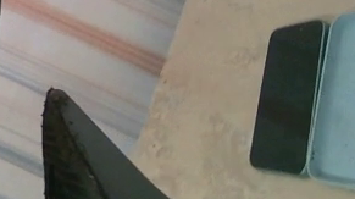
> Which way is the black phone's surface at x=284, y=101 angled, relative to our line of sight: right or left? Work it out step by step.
Normal (right, down, forward): (-0.82, -0.33, -0.46)
Result: Left.
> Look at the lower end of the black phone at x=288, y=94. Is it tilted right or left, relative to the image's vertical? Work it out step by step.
Ends: lower x=274, y=174; upper x=301, y=16
Result: Left.
